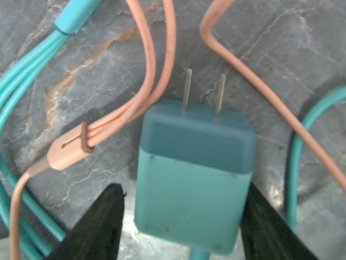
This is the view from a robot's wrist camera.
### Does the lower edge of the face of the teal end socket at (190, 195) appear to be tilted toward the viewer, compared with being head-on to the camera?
nope

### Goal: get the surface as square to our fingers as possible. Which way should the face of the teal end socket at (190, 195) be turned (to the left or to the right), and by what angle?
turn it right by 9°

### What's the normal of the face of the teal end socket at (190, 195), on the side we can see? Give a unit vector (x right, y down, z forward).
(-0.17, 0.32, -0.93)

